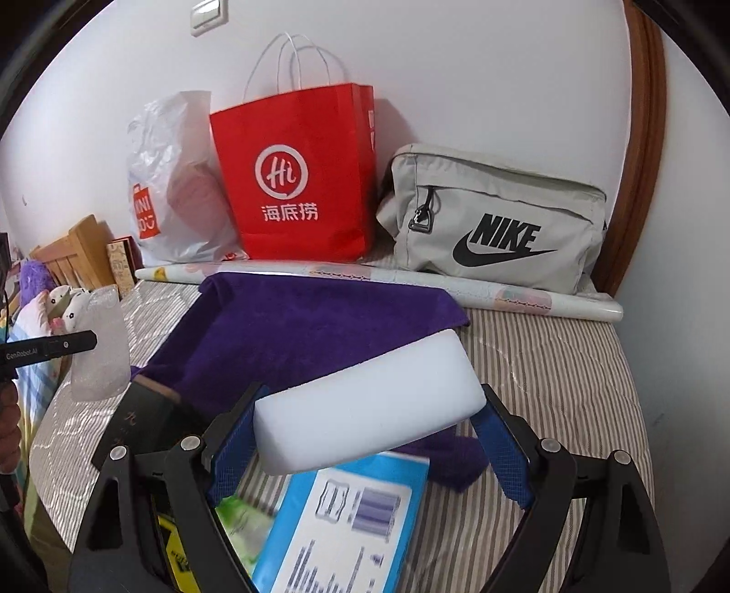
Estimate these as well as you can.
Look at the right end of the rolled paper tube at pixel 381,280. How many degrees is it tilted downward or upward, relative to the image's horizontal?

Down by 5 deg.

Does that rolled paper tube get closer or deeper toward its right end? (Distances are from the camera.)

Closer.

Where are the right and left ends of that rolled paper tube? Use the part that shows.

623,309 and 136,268

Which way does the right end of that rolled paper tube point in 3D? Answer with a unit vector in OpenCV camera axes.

(0.98, 0.09, -0.18)

